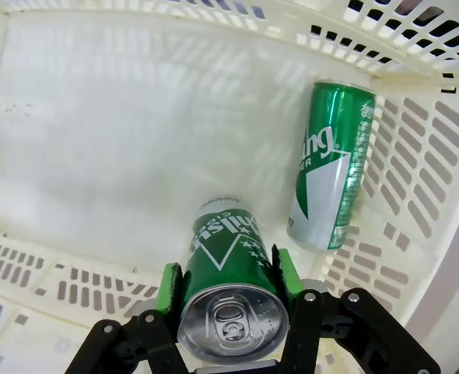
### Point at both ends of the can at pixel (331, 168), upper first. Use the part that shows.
(342, 84) and (314, 251)

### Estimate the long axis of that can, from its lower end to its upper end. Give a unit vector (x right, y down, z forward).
(0.11, -0.97, -0.23)

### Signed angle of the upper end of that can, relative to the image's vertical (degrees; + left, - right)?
-10

